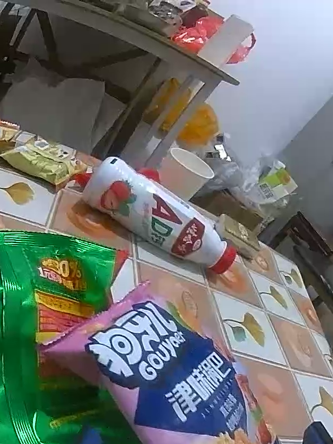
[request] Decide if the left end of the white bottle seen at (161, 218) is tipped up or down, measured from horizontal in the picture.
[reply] up
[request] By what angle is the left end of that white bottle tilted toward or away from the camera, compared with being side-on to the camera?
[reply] toward the camera by 10 degrees
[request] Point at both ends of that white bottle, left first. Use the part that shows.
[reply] (90, 174) and (231, 265)
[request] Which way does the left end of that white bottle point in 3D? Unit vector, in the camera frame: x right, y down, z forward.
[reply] x=-0.82, y=-0.54, z=-0.18
